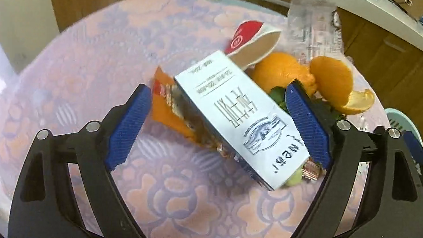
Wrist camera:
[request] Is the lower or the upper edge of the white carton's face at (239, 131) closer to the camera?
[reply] the lower edge
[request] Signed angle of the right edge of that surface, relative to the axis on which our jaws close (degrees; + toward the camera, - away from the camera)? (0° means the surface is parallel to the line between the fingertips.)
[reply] 1
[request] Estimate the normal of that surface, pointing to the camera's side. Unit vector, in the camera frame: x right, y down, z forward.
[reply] x=-0.04, y=-0.38, z=-0.93
